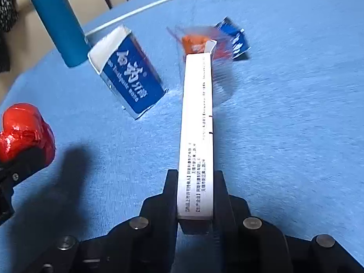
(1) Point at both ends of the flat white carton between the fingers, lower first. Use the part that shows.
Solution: column 194, row 220 and column 199, row 40
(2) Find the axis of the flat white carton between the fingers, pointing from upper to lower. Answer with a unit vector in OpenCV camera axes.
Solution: (-0.06, 0.86, -0.50)
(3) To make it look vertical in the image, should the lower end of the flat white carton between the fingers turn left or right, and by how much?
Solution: turn it right by 2°
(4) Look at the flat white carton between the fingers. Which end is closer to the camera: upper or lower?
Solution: the lower end
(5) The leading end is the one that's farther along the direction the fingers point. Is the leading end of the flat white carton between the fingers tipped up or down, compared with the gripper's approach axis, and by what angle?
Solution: up by 39°
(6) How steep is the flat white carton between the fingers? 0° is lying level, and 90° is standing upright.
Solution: 8°
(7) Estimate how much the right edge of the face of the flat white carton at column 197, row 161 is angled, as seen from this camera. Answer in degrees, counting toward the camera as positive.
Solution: 1
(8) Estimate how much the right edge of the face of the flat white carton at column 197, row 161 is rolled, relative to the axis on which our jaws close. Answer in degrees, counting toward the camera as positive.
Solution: 2
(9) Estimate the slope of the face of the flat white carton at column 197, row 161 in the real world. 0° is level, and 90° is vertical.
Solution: 16°
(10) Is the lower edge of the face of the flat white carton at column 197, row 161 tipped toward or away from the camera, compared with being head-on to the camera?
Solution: toward the camera
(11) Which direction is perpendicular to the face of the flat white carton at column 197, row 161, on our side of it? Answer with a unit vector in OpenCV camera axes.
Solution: (-0.06, -0.49, -0.87)
